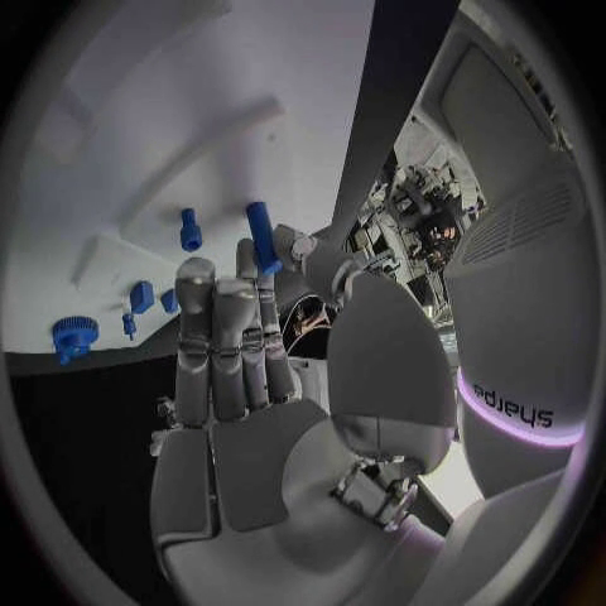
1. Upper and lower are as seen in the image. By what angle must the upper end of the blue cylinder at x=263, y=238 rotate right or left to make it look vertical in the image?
turn it right by 14 degrees
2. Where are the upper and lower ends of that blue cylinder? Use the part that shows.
x=254, y=202 and x=272, y=273
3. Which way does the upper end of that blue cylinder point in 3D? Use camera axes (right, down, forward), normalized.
(-0.32, -0.95, 0.03)
